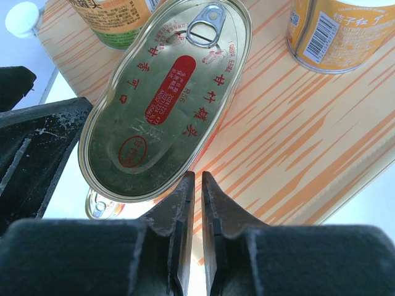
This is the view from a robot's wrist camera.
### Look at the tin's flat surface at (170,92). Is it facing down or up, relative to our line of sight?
up

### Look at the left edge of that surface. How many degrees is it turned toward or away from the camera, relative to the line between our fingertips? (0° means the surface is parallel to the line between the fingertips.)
3 degrees away from the camera

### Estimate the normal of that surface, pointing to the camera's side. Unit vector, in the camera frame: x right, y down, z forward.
x=-0.05, y=-0.20, z=-0.98

